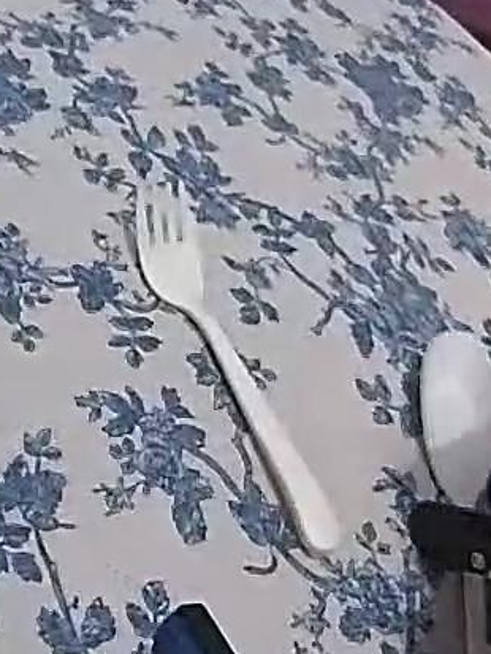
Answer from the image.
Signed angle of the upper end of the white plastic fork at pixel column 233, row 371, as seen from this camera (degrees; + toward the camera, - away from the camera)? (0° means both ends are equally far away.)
-34
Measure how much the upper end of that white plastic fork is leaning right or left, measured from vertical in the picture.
left by 30°
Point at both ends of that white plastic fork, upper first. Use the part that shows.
column 127, row 192 and column 331, row 553
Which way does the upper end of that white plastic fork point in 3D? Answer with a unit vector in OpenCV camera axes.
x=-0.44, y=-0.70, z=0.57
